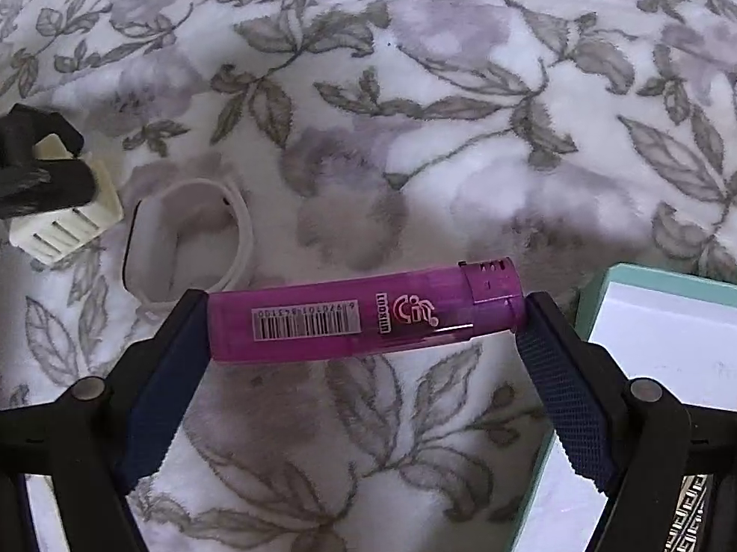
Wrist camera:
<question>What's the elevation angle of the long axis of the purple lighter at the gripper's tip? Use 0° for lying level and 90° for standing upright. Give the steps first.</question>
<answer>Ends: right (522, 290); left (208, 332)
Axis, left to right (right, down, forward): [0.99, -0.14, -0.01]
Up: [-0.11, -0.28, -0.95]
Result: 4 deg</answer>
